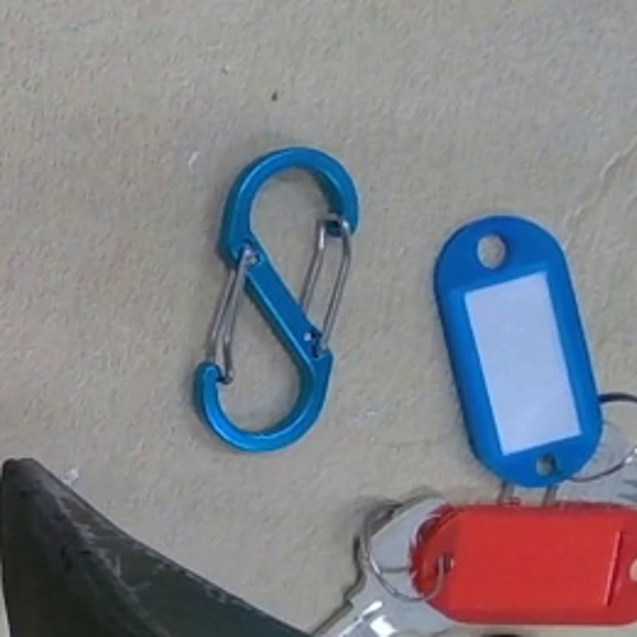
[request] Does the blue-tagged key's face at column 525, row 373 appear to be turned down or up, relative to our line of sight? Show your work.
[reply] Normal (right, down, forward): [0.44, 0.07, -0.89]
Result: down
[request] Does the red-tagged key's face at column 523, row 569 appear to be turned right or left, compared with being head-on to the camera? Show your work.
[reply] Normal (right, down, forward): [0.50, 0.09, -0.86]
Result: right
